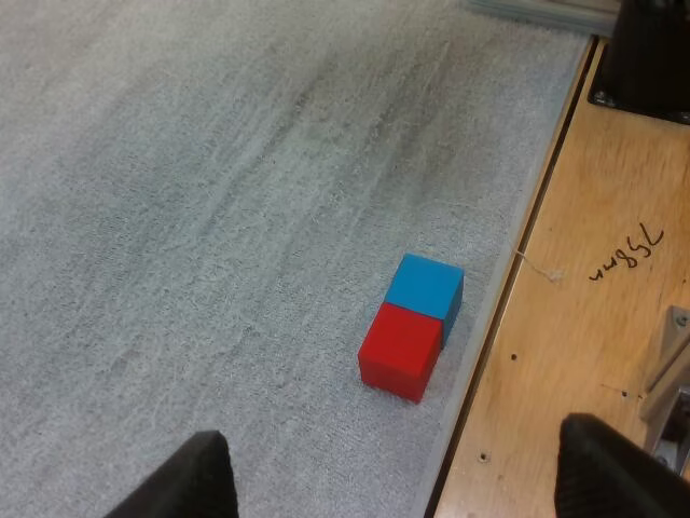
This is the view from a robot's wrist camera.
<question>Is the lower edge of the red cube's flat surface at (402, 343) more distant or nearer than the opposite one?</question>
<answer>Nearer</answer>
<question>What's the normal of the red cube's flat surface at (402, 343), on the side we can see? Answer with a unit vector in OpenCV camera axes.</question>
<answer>(-0.14, -0.48, -0.86)</answer>
